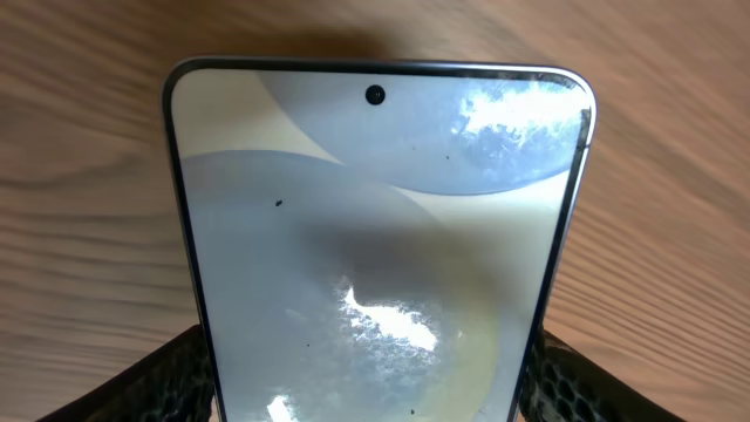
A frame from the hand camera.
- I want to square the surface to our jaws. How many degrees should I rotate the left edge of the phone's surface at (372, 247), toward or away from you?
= turn it 1° away from me
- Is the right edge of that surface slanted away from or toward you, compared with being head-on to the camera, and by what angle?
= 1° away
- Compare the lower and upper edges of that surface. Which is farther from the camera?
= lower
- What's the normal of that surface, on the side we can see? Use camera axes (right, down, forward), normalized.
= [0.02, 0.36, -0.93]
